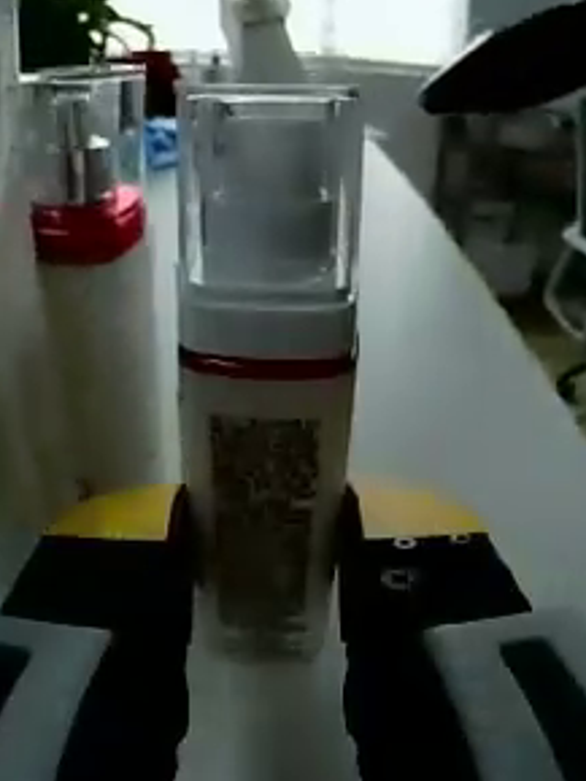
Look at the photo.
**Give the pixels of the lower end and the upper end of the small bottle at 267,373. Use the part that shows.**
268,656 and 261,86

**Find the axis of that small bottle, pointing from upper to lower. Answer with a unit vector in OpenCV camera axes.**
(0.00, 0.91, 0.42)

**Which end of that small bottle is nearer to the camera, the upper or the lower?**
the upper end

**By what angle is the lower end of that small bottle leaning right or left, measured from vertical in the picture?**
1° right

